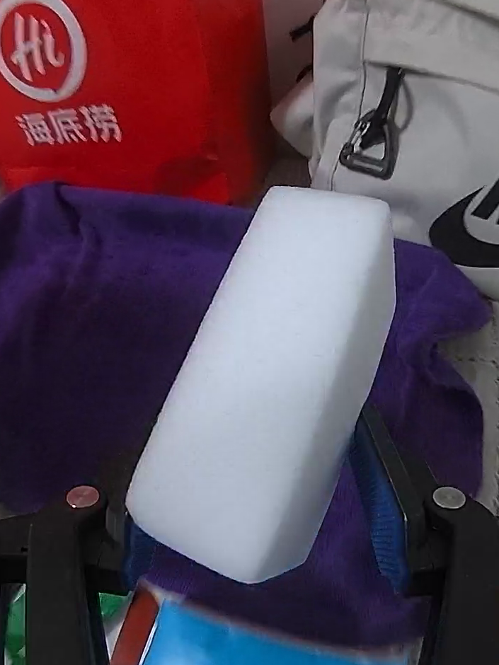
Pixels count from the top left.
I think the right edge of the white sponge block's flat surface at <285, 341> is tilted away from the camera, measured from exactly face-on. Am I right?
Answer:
no
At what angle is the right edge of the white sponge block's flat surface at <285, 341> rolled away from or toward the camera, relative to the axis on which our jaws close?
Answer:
toward by 12°
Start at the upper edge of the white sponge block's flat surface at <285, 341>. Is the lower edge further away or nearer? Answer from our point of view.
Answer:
nearer
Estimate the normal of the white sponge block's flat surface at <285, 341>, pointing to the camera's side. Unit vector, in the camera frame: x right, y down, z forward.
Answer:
[-0.24, -0.39, -0.89]
